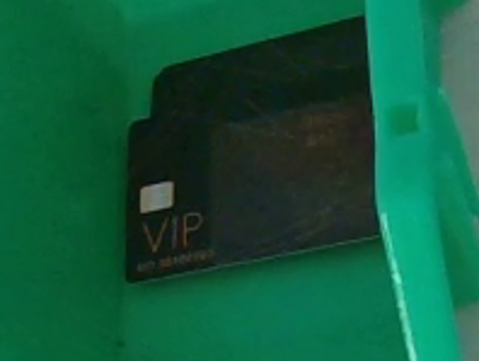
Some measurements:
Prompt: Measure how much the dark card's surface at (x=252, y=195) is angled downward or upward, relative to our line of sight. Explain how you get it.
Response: Normal (right, down, forward): [-0.36, -0.51, -0.78]
Result: 32° upward

